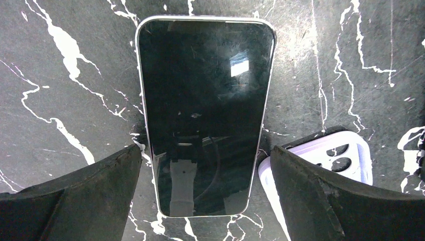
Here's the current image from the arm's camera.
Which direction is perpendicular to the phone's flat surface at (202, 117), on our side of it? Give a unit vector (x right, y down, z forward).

[0.05, 0.51, -0.86]

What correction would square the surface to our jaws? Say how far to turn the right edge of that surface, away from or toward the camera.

turn it toward the camera by 2°

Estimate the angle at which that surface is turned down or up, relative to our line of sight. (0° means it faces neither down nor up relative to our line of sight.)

down by 30°

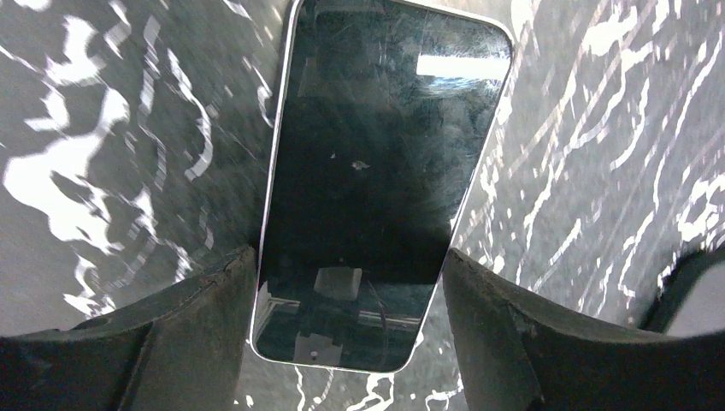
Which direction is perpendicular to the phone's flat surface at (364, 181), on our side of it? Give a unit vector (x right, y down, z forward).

[0.15, 0.40, -0.90]

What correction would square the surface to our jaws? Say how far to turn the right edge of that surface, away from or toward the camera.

turn it toward the camera by 8°

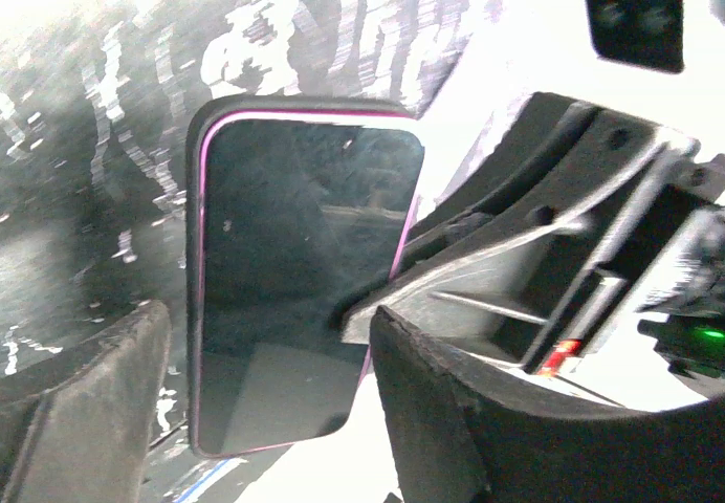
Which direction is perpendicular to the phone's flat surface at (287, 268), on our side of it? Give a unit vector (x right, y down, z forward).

[0.48, 0.46, -0.75]

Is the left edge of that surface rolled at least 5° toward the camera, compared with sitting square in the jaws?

yes

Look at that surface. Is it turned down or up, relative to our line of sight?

down

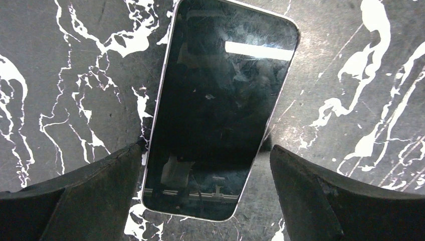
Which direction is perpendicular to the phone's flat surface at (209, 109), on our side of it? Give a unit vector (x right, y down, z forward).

[0.04, 0.35, -0.93]

